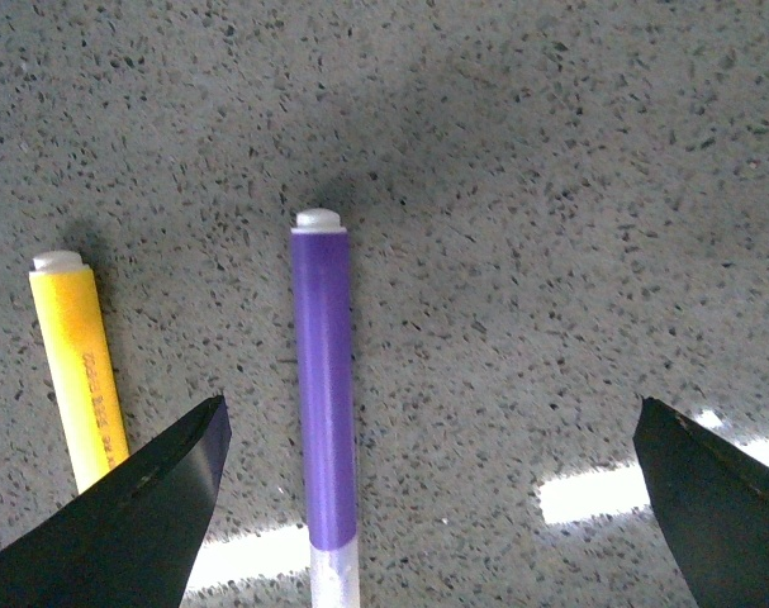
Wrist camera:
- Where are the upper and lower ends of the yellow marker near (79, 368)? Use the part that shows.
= (53, 251) and (105, 484)
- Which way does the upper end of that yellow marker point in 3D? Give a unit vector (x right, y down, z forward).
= (-0.11, -0.98, -0.16)
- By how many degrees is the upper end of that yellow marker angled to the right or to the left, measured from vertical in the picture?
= 13° to the left
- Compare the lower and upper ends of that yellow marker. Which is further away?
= The lower end
